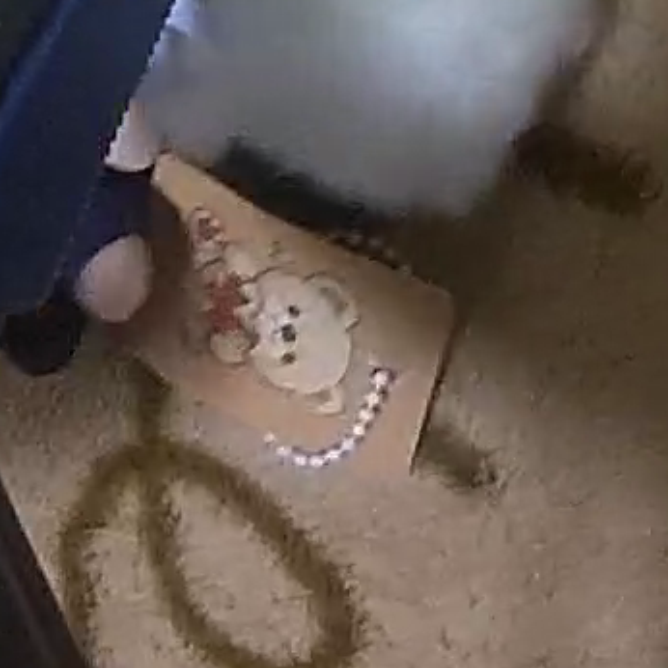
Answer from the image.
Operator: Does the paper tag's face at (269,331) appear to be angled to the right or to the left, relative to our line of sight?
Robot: left
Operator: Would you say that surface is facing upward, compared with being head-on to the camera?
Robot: no
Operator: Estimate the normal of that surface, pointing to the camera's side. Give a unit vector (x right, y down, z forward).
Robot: [-0.48, 0.45, -0.76]
